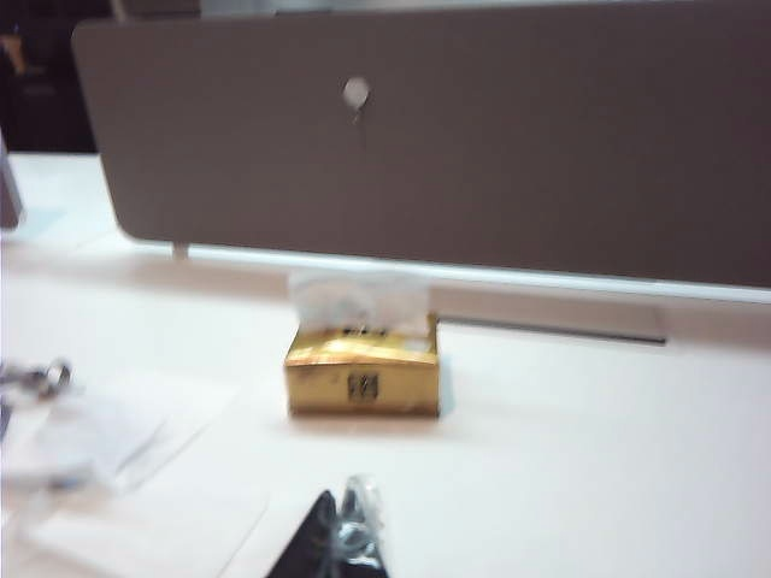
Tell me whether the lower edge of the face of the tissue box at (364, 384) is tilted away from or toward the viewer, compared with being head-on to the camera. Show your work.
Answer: Normal (right, down, forward): x=-0.03, y=0.37, z=-0.93
Result: Away.
